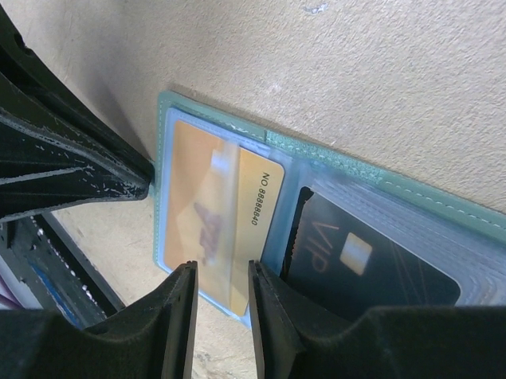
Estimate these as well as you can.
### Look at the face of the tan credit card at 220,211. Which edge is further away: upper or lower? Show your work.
Normal (right, down, forward): (-0.56, 0.32, -0.77)
Result: lower

